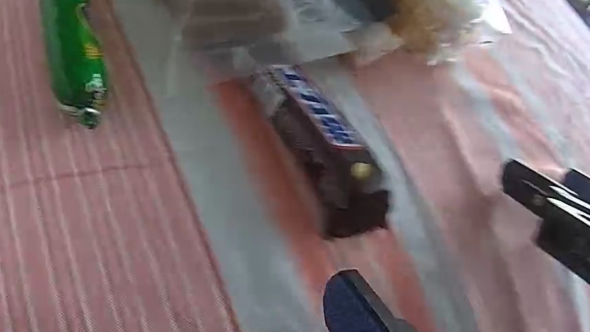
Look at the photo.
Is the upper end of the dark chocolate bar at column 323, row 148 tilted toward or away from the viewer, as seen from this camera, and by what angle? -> 16 deg away
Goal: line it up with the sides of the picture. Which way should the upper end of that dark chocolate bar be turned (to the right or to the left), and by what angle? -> turn it 33 deg right
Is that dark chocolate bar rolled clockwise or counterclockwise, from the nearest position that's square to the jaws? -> CCW
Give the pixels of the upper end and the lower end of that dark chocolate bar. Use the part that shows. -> column 266, row 66 and column 374, row 233
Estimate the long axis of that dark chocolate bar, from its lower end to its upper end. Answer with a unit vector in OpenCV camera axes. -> [-0.52, -0.81, 0.27]
